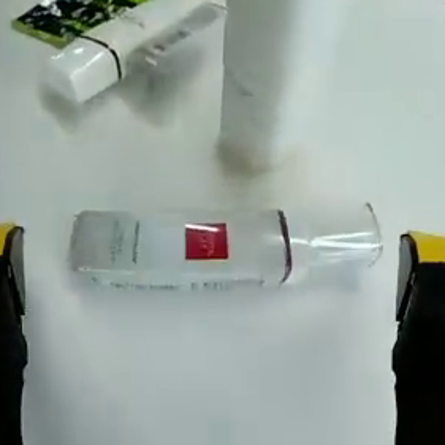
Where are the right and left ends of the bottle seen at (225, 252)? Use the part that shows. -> (380, 235) and (70, 243)
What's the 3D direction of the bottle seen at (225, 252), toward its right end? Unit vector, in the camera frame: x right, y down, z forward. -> [0.99, -0.01, 0.11]
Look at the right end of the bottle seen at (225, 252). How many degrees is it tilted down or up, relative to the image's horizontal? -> 1° up
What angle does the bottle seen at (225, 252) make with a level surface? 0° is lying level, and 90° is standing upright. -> 3°
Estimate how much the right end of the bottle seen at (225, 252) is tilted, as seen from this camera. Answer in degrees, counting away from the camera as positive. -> 8
